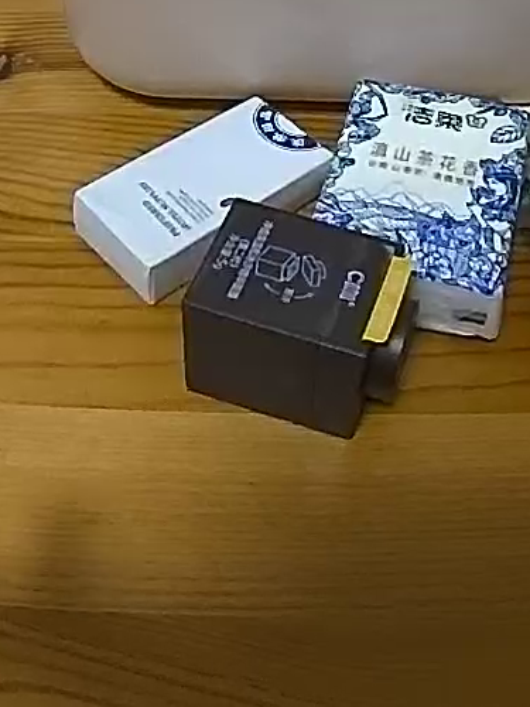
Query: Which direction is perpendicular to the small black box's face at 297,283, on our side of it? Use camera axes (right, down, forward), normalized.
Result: x=0.00, y=-0.57, z=-0.82
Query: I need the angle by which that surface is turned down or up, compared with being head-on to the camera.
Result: 38 degrees up
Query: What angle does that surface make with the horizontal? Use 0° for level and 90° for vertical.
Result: 2 degrees
